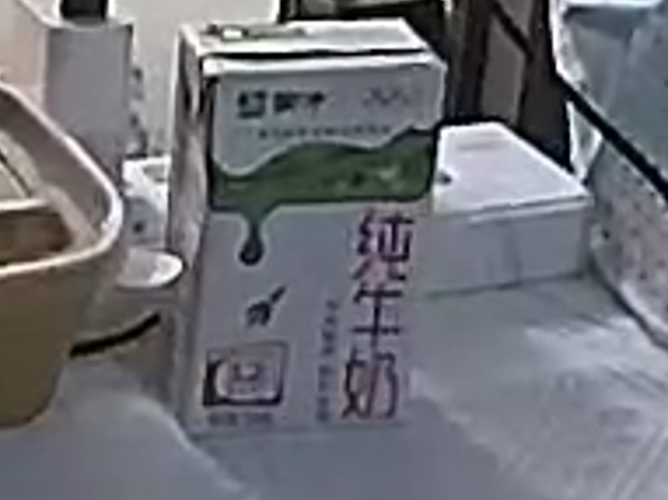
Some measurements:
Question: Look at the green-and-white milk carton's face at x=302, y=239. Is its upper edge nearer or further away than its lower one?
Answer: nearer

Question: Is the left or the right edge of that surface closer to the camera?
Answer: the left edge

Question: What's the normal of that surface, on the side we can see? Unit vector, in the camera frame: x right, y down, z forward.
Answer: x=0.18, y=0.42, z=-0.89

